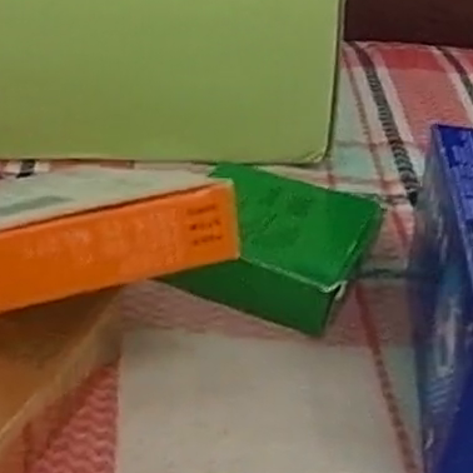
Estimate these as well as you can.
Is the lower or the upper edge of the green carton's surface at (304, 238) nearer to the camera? The lower edge.
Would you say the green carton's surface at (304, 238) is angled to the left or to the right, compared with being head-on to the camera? To the right.
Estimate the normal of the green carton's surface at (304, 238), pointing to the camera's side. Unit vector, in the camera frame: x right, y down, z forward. x=0.09, y=-0.85, z=-0.52
